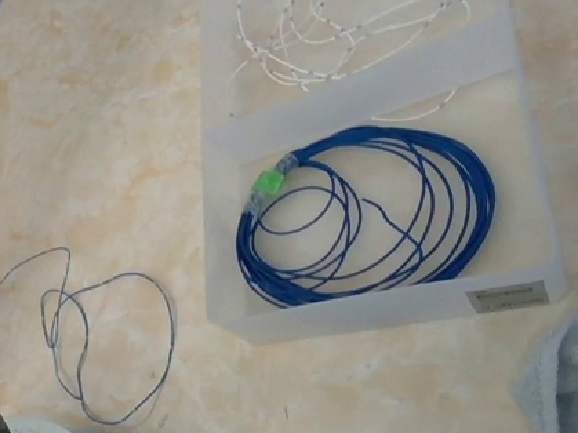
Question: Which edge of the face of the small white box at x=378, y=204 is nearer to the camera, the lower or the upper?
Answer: The lower edge.

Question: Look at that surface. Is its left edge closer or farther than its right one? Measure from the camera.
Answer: Farther.

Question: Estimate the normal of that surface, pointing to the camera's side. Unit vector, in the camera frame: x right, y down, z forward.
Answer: [-0.34, -0.41, -0.85]

